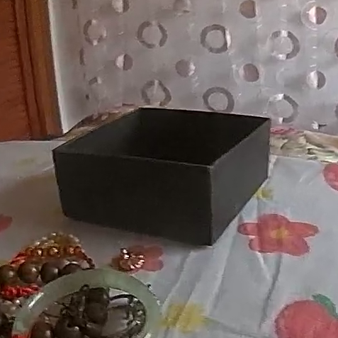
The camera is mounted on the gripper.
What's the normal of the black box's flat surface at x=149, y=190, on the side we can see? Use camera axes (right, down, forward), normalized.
x=-0.47, y=0.36, z=-0.81
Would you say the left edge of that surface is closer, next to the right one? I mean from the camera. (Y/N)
N
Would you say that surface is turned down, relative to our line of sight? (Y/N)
Y
